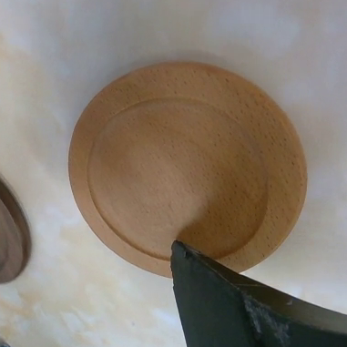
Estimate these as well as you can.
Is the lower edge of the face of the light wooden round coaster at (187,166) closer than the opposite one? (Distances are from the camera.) no
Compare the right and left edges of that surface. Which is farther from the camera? left
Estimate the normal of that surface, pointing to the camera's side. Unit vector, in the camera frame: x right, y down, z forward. [-0.29, 0.39, -0.87]
